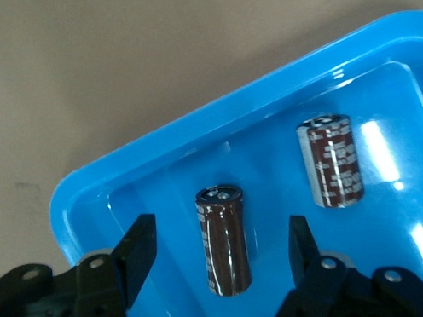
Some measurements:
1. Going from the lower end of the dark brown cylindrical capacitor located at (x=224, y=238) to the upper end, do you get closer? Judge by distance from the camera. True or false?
true
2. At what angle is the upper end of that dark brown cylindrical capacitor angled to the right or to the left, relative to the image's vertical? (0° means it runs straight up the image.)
7° left
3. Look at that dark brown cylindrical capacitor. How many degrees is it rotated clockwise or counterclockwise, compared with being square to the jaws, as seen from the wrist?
5° CCW
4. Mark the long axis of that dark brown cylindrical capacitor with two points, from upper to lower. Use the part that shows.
(x=217, y=185) and (x=231, y=295)
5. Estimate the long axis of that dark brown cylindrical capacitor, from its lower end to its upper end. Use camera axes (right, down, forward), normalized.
x=-0.13, y=-0.97, z=-0.22
